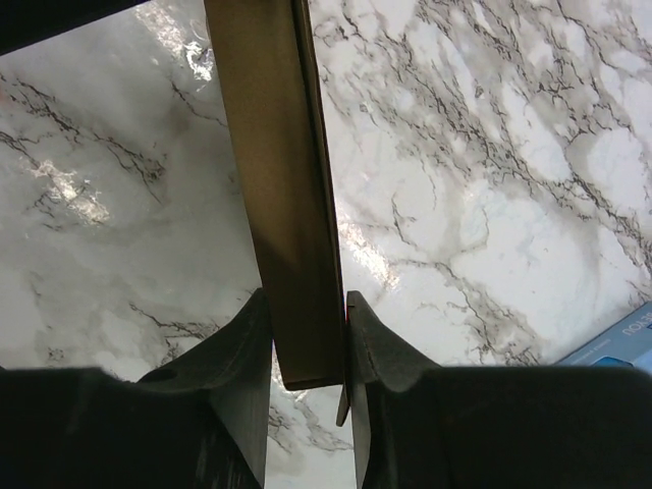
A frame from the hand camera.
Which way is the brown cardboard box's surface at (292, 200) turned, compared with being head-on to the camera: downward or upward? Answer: down
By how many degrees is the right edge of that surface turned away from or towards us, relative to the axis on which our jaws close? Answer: away by 3°
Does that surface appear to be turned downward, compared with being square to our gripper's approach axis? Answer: no
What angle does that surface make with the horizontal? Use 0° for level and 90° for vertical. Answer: 14°
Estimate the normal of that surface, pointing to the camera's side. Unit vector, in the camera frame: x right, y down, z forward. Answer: (0.05, 0.31, -0.95)
